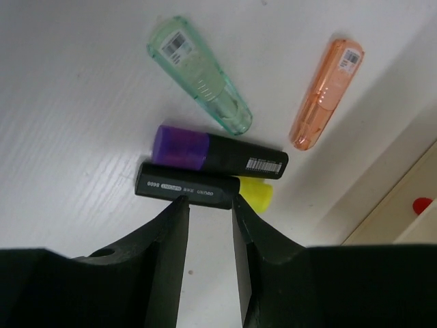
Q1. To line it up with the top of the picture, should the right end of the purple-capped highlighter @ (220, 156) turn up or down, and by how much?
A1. turn it 11° up

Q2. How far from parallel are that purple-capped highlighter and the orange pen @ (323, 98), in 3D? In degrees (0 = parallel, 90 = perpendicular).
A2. 87°

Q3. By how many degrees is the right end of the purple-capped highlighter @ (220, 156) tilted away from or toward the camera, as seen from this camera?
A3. 28° away

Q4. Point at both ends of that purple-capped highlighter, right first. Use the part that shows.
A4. (286, 168) and (154, 143)

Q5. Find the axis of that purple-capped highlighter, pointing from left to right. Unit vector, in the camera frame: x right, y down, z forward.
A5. (0.89, 0.16, 0.44)

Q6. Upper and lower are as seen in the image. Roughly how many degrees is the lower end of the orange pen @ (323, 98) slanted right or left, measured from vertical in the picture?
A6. 29° left

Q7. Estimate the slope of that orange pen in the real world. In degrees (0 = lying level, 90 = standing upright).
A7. 4°

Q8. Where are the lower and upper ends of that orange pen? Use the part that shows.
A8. (295, 147) and (354, 41)

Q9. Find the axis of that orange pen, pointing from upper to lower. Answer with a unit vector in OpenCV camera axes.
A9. (-0.38, 0.85, 0.36)

